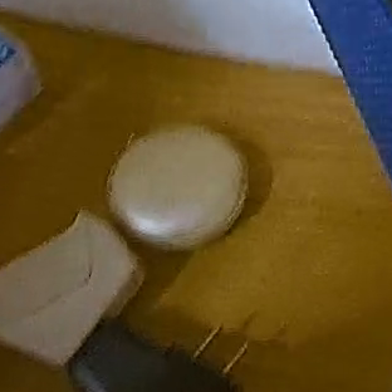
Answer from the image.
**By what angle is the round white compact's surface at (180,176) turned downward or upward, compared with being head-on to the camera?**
upward by 23 degrees

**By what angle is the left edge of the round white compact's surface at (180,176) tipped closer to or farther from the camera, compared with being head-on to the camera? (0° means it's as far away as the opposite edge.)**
farther from the camera by 9 degrees

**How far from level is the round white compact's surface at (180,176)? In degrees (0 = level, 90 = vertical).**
1 degree

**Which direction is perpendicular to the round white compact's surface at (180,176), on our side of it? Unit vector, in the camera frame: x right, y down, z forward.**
(-0.12, -0.36, -0.93)

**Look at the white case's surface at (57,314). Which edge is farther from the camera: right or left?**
the left edge

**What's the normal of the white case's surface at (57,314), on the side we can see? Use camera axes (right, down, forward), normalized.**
(-0.08, -0.24, -0.97)

